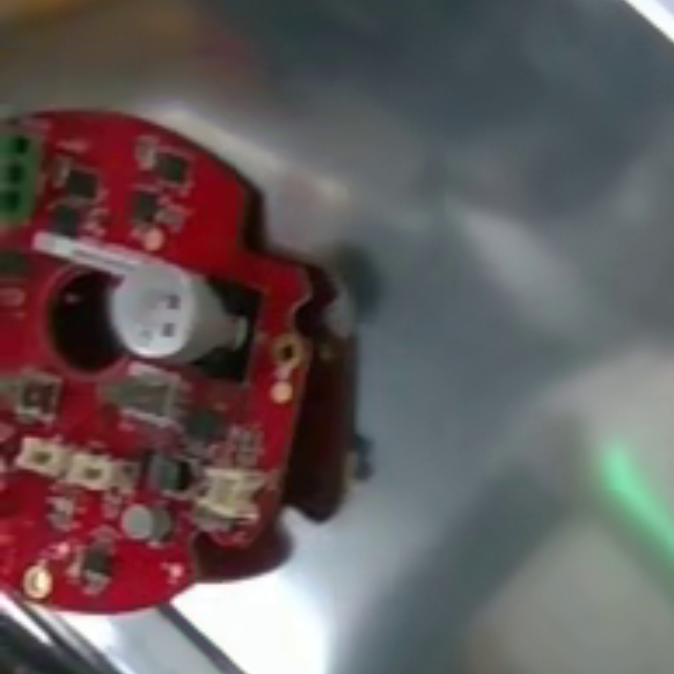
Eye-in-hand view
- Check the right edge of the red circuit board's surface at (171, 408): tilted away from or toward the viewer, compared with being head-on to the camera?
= Toward.
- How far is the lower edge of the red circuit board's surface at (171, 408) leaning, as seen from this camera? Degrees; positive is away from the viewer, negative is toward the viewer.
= -5
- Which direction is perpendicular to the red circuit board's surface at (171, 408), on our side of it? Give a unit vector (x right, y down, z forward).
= (-0.52, -0.13, -0.85)
